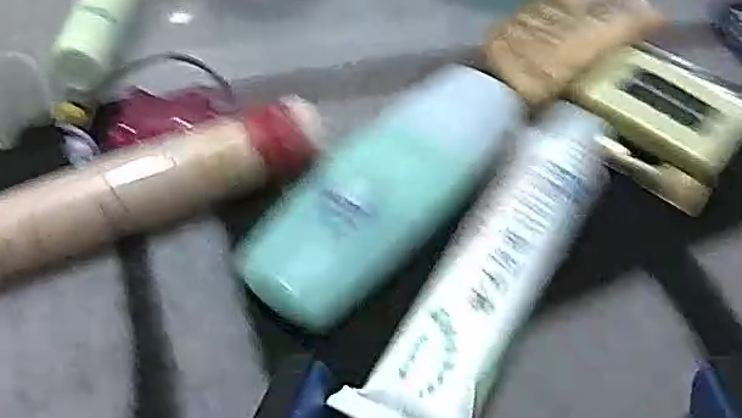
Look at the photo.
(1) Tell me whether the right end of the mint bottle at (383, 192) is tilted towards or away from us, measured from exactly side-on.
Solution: away
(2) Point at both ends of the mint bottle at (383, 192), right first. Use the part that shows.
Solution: (504, 79) and (264, 307)
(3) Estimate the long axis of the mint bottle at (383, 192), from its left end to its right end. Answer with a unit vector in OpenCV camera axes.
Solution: x=0.65, y=-0.62, z=0.44
